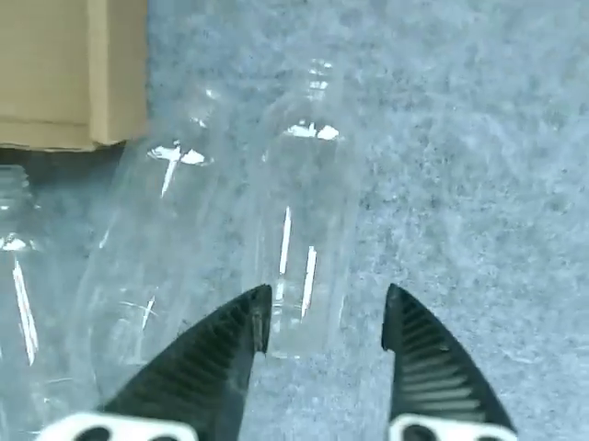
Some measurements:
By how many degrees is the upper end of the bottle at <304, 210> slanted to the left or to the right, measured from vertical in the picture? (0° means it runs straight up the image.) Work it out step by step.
Ends: upper <309, 58>; lower <299, 358>
Result: 2° right

